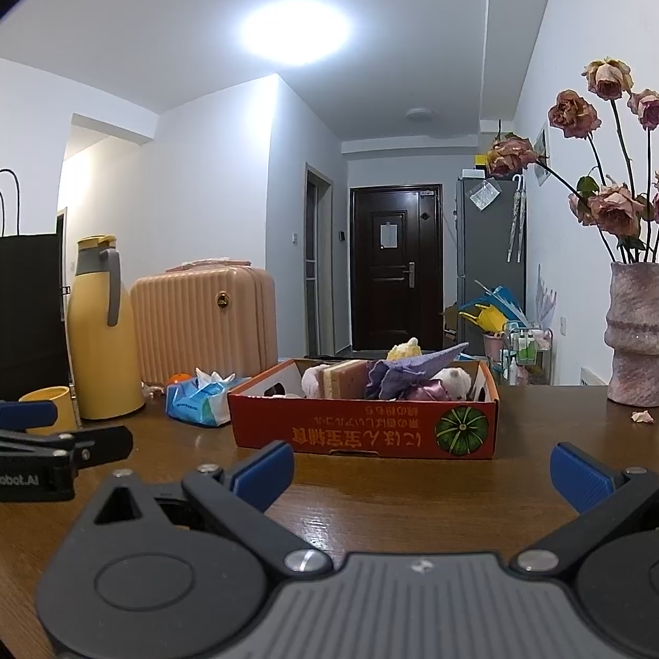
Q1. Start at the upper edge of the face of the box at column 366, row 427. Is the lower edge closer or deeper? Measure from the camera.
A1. deeper

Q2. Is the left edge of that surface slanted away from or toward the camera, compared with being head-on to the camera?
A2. away

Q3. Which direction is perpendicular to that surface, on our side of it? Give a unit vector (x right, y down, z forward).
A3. [-0.29, 0.15, -0.94]

